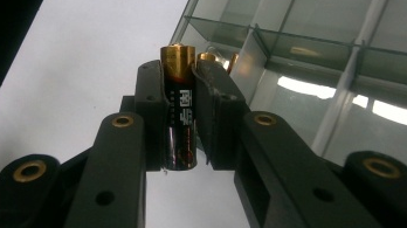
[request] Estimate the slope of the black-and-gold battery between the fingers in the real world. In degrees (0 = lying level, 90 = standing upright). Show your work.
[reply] Ends: lower [182, 170]; upper [177, 44]
Axis, upper to lower (right, down, forward): (0.04, 1.00, 0.01)
Up: (-0.41, -0.20, -0.89)
Result: 13°.
